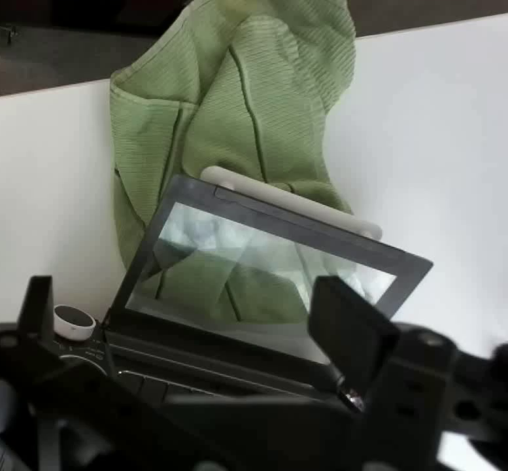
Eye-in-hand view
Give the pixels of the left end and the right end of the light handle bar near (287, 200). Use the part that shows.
(202, 170) and (383, 235)

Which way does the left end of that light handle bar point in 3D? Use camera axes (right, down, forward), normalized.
x=-0.82, y=-0.29, z=-0.49

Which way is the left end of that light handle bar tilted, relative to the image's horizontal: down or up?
Up.

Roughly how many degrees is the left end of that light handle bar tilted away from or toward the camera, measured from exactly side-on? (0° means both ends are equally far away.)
32° toward.

